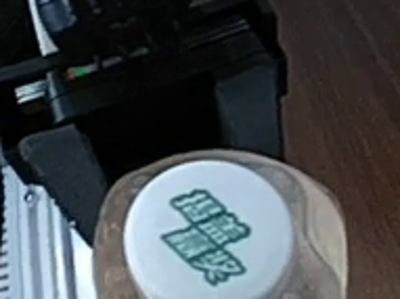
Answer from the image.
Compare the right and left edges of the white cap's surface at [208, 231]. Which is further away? the left edge
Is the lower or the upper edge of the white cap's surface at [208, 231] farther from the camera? the upper edge
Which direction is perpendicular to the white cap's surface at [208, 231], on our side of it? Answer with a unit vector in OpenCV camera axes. [-0.15, -0.33, -0.93]
